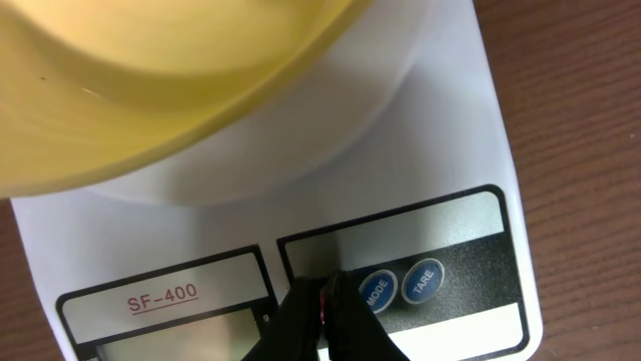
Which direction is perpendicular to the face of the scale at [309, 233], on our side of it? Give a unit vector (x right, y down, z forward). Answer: x=-0.02, y=0.11, z=-0.99
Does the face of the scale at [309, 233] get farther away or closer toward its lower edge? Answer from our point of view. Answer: Farther away.
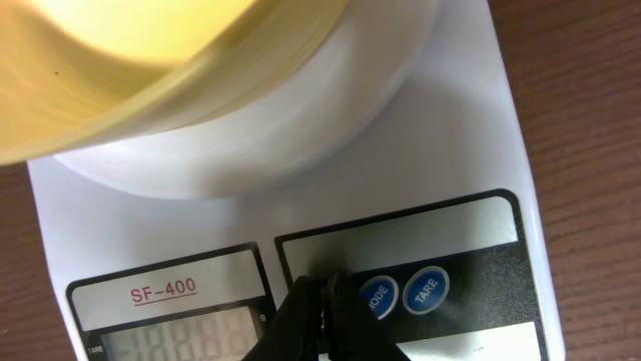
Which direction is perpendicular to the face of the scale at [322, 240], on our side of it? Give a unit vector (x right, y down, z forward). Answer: x=-0.12, y=0.09, z=-0.99
